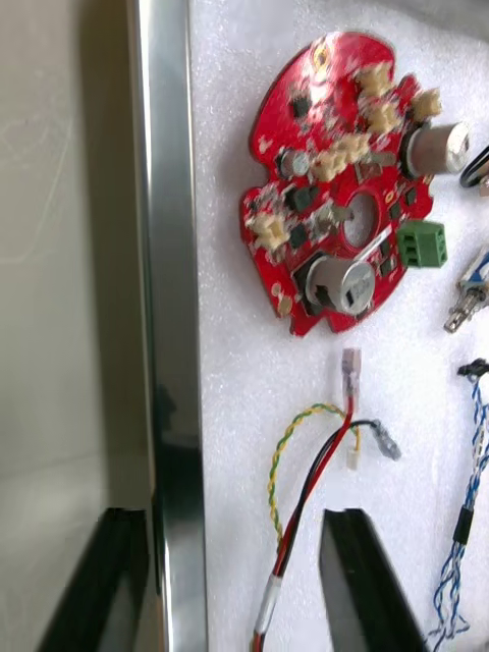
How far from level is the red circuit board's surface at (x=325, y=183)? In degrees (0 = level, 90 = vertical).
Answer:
9 deg.
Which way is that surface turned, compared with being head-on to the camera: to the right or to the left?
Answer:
Right.
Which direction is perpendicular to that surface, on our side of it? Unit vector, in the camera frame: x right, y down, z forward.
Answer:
[0.58, 0.27, -0.77]
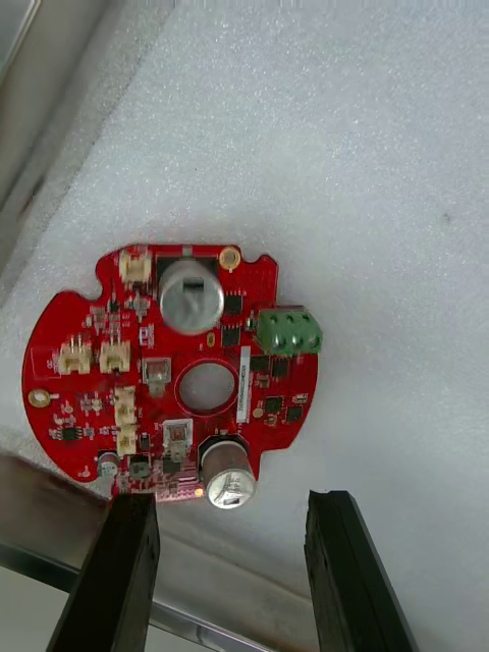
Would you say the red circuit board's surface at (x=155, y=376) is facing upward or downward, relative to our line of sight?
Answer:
Down.
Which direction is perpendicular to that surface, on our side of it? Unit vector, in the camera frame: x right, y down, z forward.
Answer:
[0.18, 0.35, -0.92]
